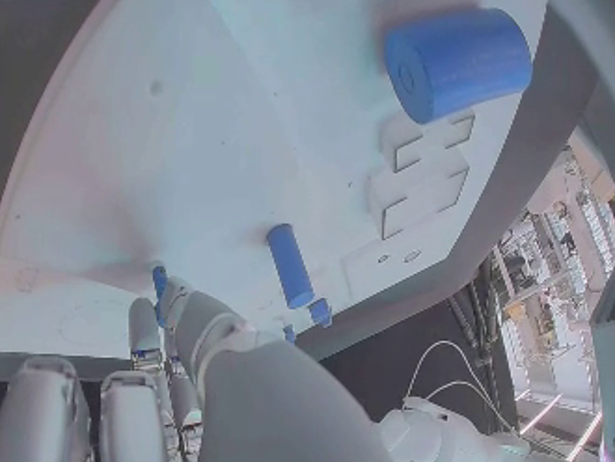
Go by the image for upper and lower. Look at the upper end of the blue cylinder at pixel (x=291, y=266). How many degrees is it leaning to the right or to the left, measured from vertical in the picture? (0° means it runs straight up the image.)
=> left by 19 degrees
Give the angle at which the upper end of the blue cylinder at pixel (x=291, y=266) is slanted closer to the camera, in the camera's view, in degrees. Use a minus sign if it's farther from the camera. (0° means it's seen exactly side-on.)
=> -27
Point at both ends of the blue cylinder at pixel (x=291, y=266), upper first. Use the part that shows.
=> (x=276, y=227) and (x=304, y=305)
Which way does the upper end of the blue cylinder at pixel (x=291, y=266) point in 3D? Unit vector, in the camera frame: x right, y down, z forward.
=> x=-0.38, y=-0.77, z=0.52
